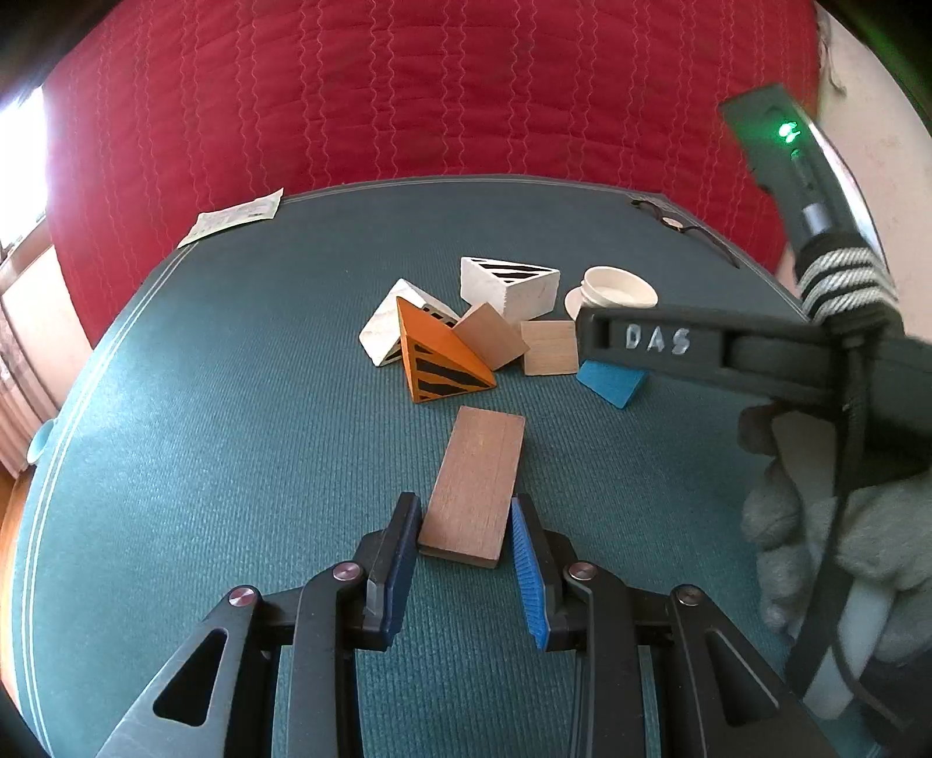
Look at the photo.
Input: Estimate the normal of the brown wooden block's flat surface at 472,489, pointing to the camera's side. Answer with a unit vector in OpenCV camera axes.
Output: [0.03, -0.68, -0.73]
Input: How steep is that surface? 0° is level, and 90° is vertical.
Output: 2 deg
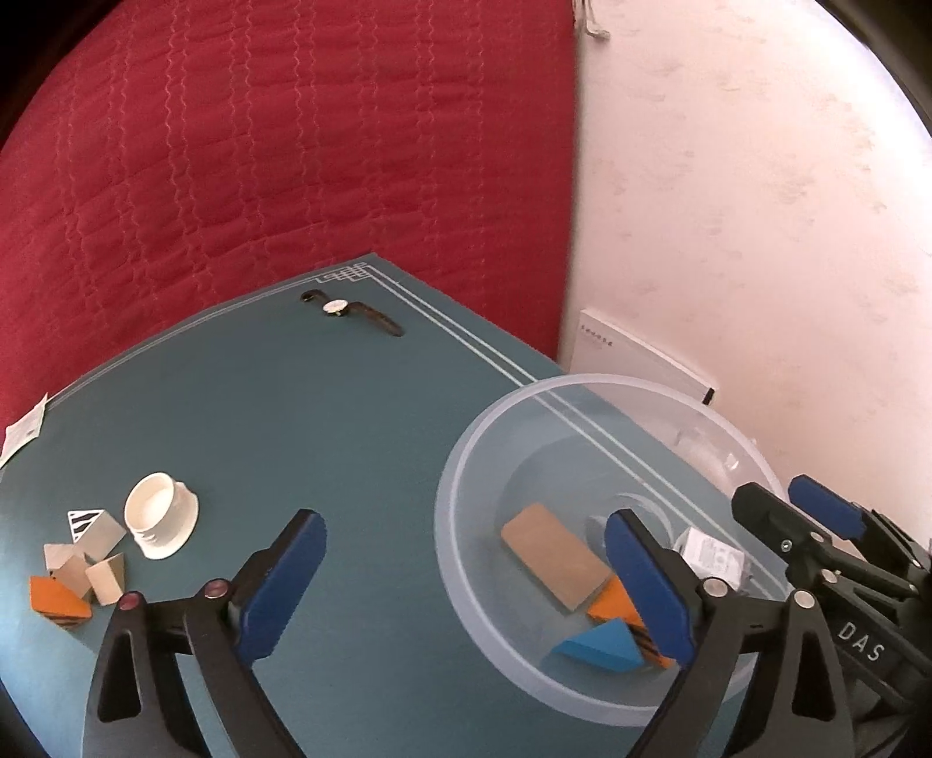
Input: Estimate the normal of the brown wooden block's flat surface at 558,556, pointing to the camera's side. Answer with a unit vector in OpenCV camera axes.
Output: [-0.02, -0.79, -0.61]
